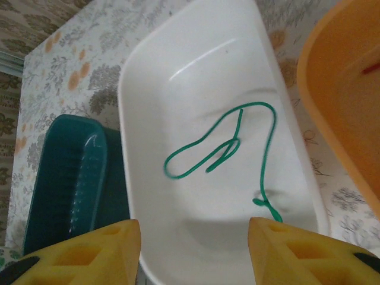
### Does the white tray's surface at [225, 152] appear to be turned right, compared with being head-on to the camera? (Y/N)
N

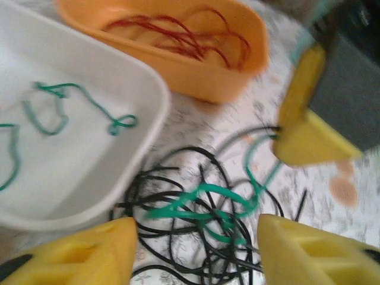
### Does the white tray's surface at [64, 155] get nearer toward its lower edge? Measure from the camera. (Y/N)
Y

